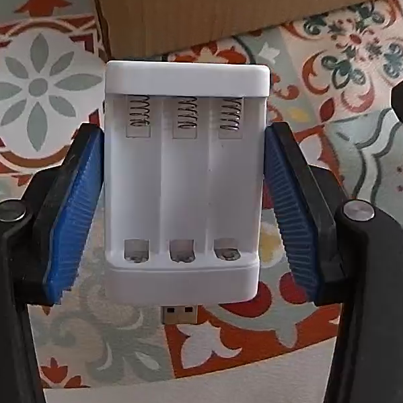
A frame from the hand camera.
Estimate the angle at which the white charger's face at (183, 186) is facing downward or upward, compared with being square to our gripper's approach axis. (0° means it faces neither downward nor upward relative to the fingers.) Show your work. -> Normal (right, down, forward): x=0.08, y=0.11, z=-0.99
Fingers: x=-0.05, y=-0.63, z=0.77
Result: up by 33°
